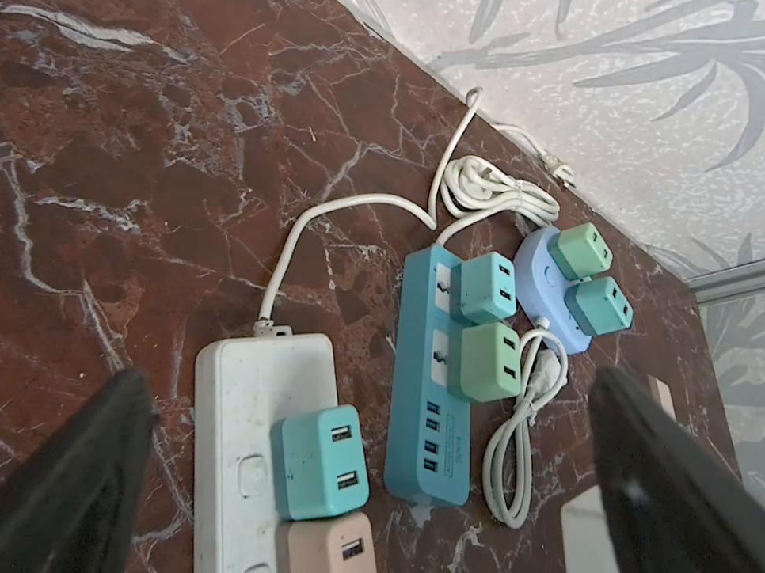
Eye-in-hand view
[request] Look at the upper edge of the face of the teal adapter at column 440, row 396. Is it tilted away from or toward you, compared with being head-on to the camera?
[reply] Away from me.
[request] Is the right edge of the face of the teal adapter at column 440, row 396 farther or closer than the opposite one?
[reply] Farther.
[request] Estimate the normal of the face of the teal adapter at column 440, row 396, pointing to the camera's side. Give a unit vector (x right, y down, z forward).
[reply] x=0.65, y=-0.23, z=-0.73
